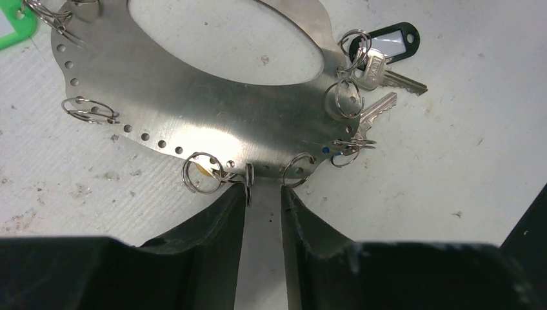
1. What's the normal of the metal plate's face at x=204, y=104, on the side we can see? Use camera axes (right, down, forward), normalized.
x=0.15, y=-0.07, z=-0.99
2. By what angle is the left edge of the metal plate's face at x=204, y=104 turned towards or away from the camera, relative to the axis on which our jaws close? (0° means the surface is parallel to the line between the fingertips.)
9° towards the camera
